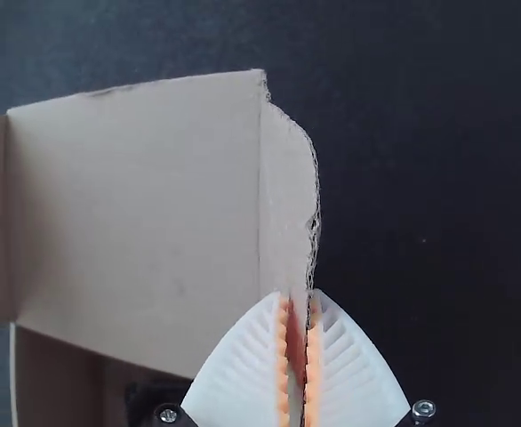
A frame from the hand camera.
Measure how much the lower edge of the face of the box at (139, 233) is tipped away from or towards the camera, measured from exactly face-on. 7° away from the camera
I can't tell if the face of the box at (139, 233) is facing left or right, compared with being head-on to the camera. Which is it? Left
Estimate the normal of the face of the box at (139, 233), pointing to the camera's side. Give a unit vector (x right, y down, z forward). x=-0.40, y=0.06, z=-0.91
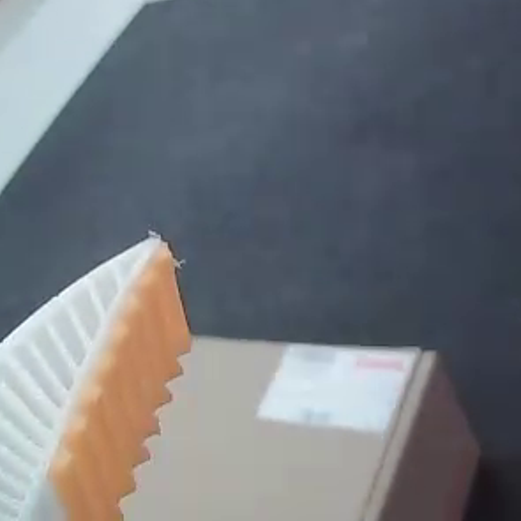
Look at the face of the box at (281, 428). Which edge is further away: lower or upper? The upper edge
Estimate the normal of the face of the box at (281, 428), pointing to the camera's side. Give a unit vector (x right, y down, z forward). x=-0.38, y=-0.70, z=-0.60
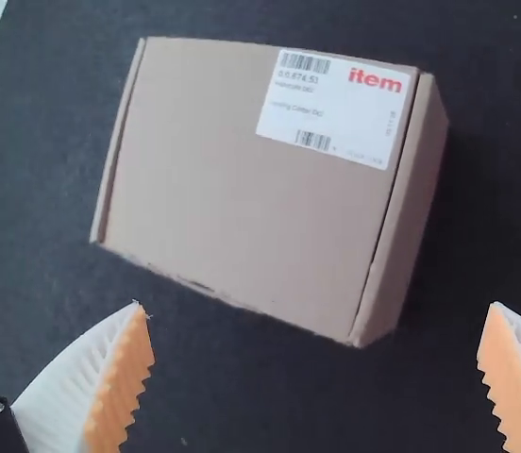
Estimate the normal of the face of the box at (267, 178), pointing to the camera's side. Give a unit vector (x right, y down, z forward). x=-0.42, y=-0.05, z=-0.91
